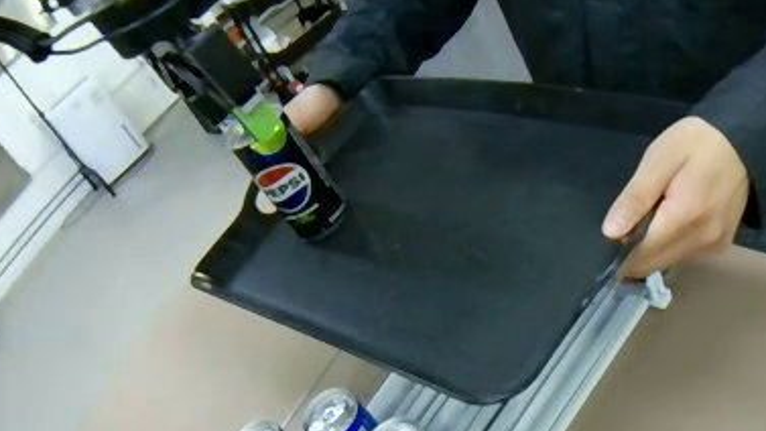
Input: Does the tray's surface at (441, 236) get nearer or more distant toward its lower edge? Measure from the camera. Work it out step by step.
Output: Normal (right, down, forward): (-0.48, -0.69, -0.54)
Result: nearer
